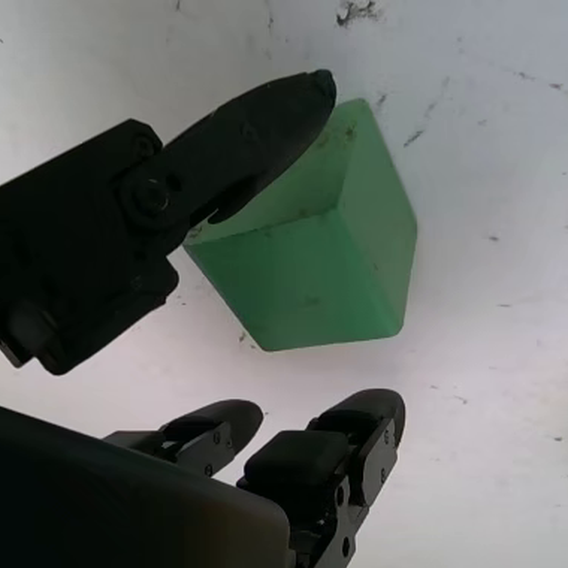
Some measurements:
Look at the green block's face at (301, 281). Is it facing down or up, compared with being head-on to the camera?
down
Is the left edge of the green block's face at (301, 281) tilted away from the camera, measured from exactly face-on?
yes
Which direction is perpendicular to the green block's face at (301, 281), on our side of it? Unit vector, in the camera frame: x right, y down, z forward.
(-0.21, 0.71, -0.67)
